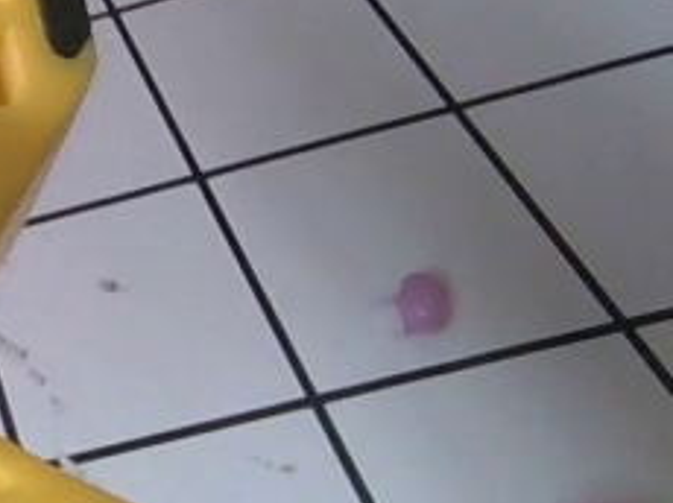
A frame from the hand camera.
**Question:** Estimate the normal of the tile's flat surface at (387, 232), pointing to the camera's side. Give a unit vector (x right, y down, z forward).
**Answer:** (0.09, -0.56, -0.82)

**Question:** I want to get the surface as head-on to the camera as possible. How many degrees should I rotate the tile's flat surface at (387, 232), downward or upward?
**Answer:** turn it 35° down

